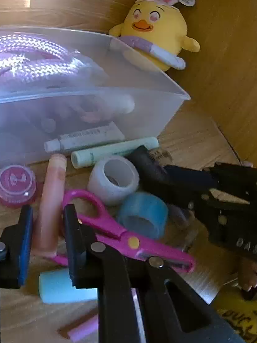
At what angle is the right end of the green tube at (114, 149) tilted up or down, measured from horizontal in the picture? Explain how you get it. Ends: right (157, 138); left (71, 161)
Result: Up by 15 degrees.
